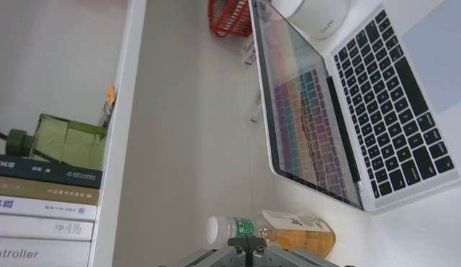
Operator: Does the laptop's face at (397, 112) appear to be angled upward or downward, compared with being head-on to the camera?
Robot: Upward
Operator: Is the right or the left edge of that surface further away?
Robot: The left edge
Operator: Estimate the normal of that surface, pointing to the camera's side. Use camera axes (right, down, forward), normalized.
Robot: x=-0.88, y=-0.23, z=-0.43
